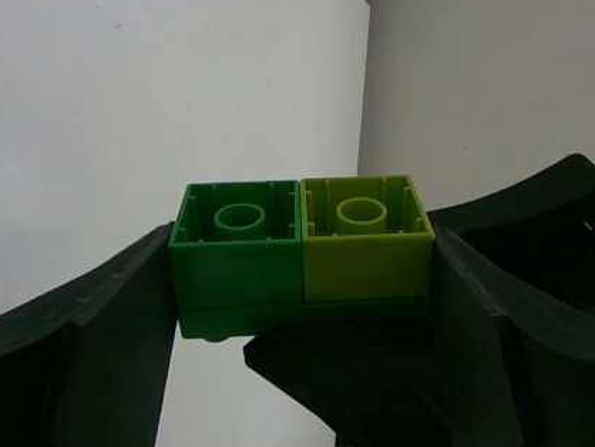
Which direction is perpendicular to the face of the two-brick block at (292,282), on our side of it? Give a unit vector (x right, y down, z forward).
(0.01, 0.48, -0.88)
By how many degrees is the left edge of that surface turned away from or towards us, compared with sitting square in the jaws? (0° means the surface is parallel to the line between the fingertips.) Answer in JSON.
{"direction": "towards", "degrees": 3}
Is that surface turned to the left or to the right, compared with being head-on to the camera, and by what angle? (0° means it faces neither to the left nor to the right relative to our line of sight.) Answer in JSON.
{"direction": "none", "degrees": 0}
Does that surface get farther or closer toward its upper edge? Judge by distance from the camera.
closer
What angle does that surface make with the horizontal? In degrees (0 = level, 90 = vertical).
65°
